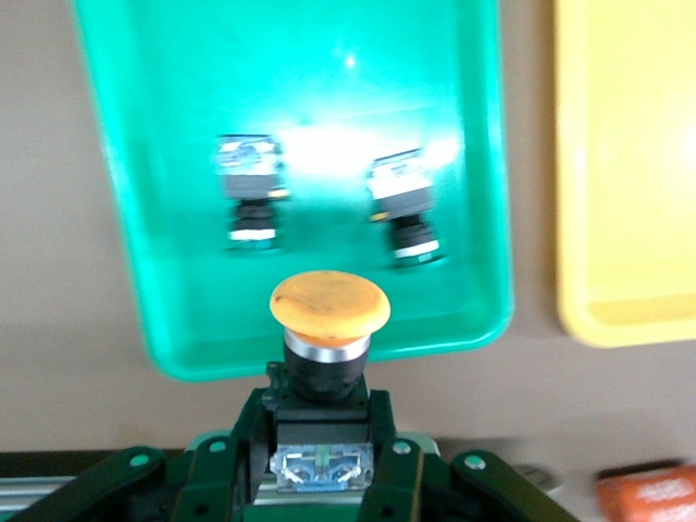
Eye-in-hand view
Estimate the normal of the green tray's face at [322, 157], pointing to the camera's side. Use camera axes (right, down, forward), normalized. [0.02, 0.18, -0.98]
